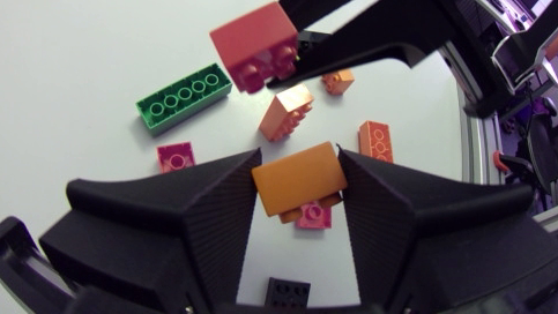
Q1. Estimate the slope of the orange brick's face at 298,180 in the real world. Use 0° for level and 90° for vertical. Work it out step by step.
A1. Normal (right, down, forward): [-0.04, -0.07, -1.00]
Up: [0.28, -0.32, -0.91]
Result: 24 degrees.

